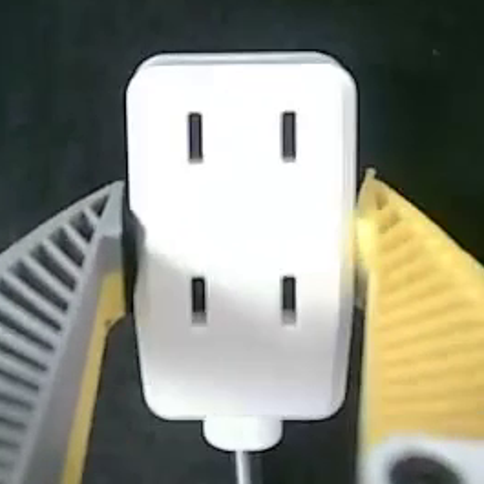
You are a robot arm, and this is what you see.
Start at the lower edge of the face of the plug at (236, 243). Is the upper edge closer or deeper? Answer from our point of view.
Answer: Closer
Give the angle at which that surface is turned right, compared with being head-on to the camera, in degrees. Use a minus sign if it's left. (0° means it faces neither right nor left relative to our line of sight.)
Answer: -1
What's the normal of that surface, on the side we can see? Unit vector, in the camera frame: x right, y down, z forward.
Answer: x=-0.02, y=0.26, z=-0.97
